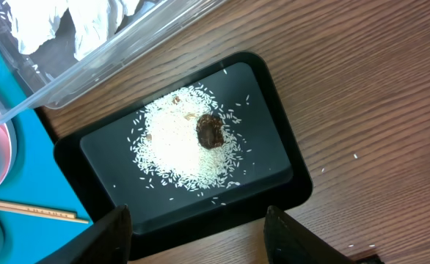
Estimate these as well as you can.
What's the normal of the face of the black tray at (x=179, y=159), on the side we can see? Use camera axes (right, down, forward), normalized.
(-0.03, 0.26, -0.97)
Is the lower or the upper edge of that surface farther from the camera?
Lower.
